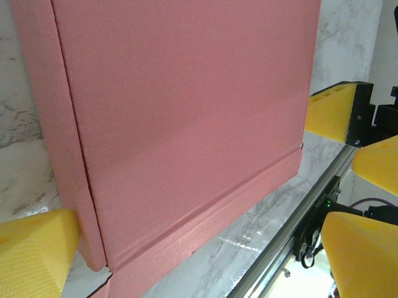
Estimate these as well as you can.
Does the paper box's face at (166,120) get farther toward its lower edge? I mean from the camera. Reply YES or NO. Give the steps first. Normal (right, down, forward): (0.69, 0.24, -0.68)
Result: YES
